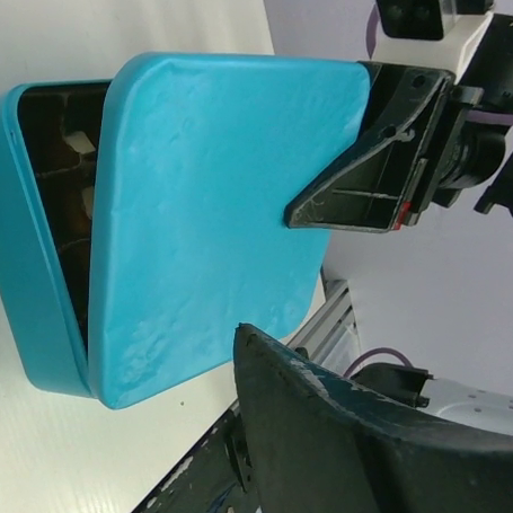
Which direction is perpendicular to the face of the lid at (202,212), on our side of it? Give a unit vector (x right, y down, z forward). [0.75, 0.39, -0.53]
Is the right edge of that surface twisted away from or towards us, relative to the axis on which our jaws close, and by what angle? away by 35 deg
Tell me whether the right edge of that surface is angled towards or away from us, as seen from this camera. away
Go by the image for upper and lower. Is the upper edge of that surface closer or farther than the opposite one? closer
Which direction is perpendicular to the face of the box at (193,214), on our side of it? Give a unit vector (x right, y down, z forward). [0.75, 0.39, -0.54]
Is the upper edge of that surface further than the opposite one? nope
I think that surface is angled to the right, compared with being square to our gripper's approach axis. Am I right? yep
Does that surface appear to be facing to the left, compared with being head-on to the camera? nope
